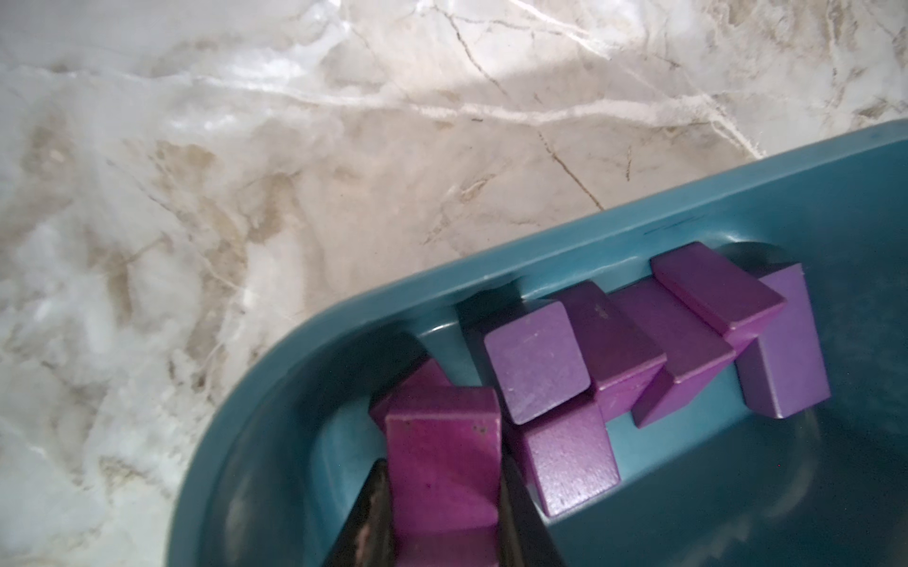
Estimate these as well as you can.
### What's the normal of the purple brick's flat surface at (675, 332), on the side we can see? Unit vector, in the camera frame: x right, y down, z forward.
(-0.12, -0.63, -0.76)

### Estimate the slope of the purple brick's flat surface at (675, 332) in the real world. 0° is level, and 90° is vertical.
42°

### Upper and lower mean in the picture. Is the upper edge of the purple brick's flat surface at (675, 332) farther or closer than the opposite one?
farther

